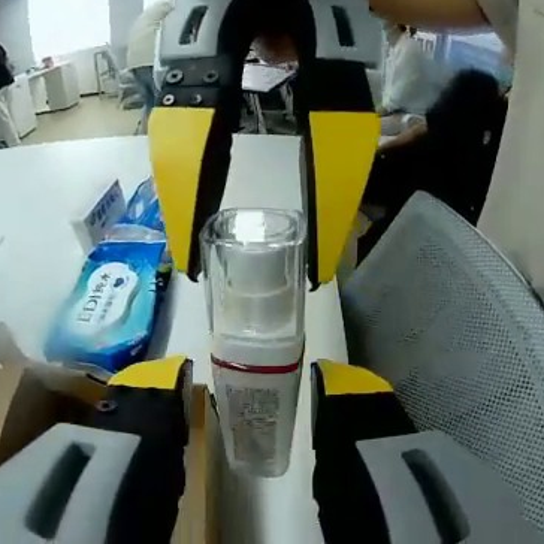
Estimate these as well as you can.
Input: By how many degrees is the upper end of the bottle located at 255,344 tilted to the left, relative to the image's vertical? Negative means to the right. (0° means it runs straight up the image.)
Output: 2
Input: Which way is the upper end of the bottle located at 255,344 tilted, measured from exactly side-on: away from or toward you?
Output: toward me
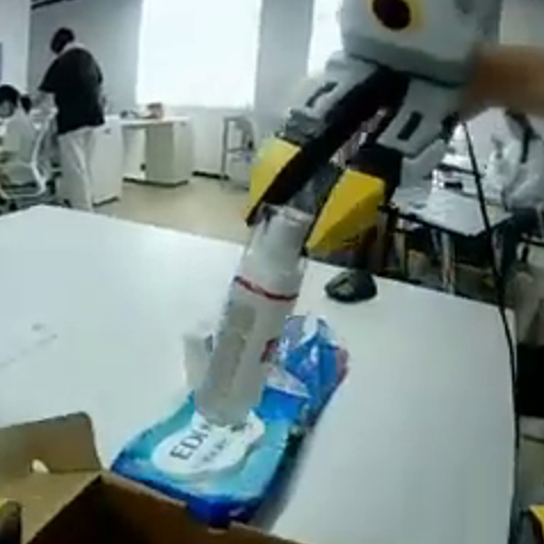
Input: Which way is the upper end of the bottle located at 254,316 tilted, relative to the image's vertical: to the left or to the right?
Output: to the right
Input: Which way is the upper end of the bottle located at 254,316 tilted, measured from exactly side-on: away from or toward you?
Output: toward me
